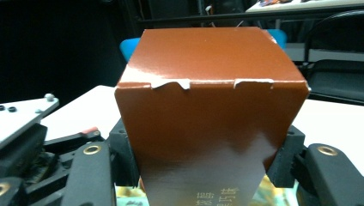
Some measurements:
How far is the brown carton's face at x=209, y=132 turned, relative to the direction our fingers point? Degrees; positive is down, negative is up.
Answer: 20
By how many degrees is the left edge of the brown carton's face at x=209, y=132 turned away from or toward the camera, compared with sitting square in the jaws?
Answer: 1° away from the camera
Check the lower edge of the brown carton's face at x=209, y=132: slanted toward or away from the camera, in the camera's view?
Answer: away from the camera
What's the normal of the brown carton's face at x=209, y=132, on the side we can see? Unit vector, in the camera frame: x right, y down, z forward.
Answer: x=-0.01, y=0.61, z=-0.79
